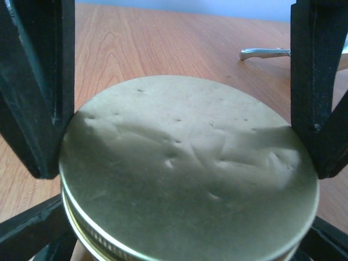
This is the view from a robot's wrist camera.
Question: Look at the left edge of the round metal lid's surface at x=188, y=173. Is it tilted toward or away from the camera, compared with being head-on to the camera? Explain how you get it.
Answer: Normal (right, down, forward): [0.09, -0.70, -0.70]
Result: Toward the camera.

